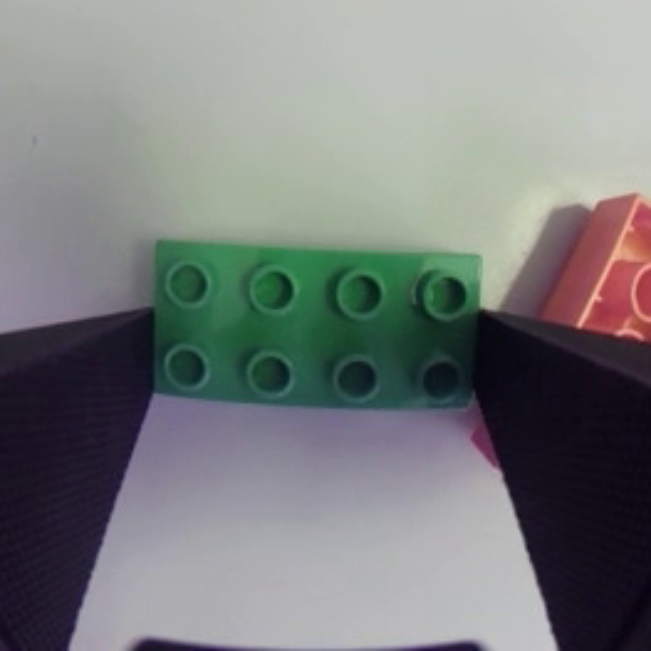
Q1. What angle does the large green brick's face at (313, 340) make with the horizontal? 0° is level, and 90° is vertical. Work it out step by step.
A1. Normal (right, down, forward): x=-0.01, y=0.15, z=-0.99
Up: x=0.01, y=0.14, z=-0.99
Result: 2 degrees

